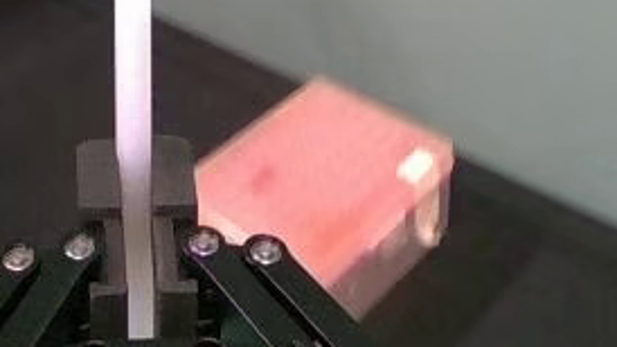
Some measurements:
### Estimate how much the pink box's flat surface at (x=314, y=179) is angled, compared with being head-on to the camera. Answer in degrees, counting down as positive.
-46

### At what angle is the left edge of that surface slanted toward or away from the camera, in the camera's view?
0 degrees

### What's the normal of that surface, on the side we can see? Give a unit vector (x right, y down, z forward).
(0.00, -0.72, -0.70)

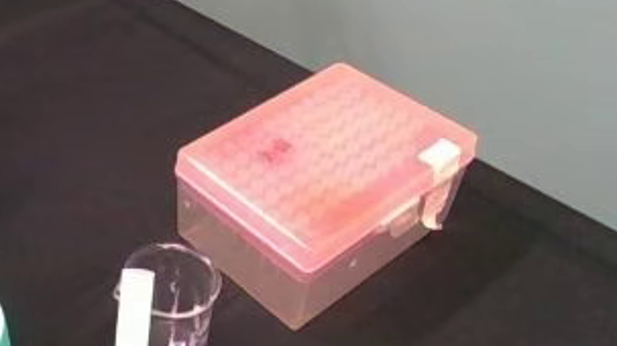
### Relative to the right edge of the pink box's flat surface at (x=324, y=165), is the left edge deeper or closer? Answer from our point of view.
closer

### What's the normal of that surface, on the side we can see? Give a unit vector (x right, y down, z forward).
(0.14, -0.72, -0.68)

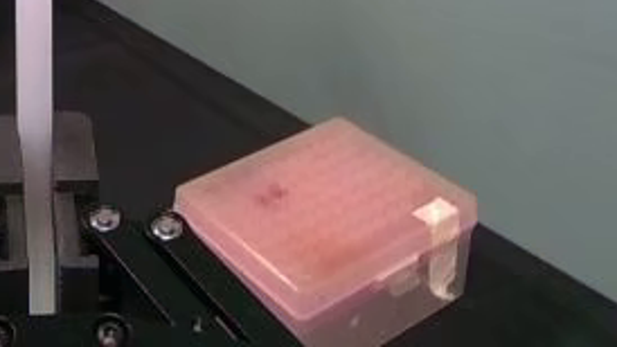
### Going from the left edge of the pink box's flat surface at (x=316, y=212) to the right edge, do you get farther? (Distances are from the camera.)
yes

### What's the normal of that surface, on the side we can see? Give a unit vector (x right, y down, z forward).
(0.10, -0.80, -0.60)

